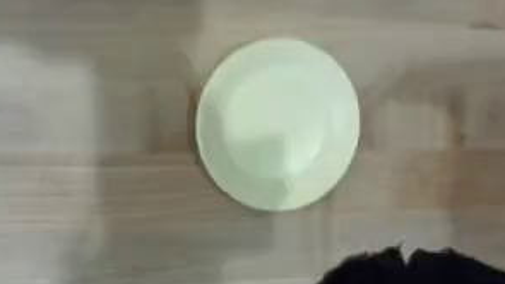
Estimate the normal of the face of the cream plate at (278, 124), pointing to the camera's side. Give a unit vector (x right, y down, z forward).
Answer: x=0.28, y=0.07, z=-0.96
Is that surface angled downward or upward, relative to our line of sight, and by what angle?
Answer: down by 3 degrees
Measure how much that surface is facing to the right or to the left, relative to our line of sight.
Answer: right by 19 degrees
